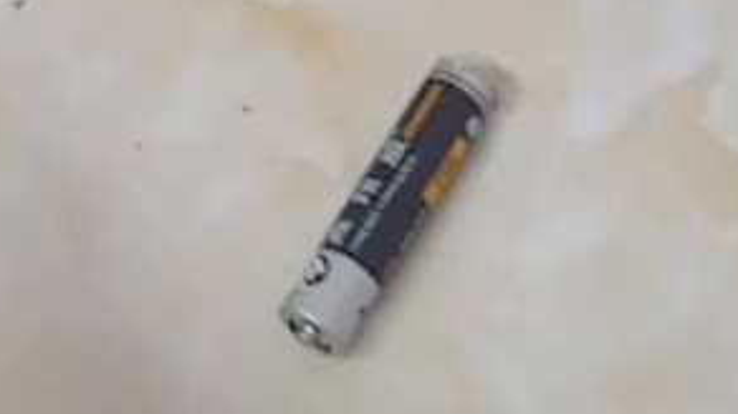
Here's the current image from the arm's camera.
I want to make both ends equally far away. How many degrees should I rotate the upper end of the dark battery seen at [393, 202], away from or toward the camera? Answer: Turn it toward the camera by 23 degrees.
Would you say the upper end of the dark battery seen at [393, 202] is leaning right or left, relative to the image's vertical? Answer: Right.
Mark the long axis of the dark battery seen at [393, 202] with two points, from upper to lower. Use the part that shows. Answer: [480, 57] and [306, 346]
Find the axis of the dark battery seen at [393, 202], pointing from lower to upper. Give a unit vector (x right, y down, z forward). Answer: x=0.50, y=-0.78, z=0.39
